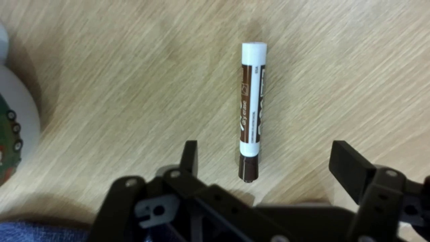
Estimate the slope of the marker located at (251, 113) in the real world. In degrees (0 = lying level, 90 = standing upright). 2 deg
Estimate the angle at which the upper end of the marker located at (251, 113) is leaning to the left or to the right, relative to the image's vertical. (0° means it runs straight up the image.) 3 deg to the right
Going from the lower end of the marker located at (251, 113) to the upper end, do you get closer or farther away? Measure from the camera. closer
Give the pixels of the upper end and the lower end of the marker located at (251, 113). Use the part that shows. (255, 42) and (247, 182)
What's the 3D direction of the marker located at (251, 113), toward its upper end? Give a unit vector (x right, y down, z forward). [0.00, -0.92, -0.40]
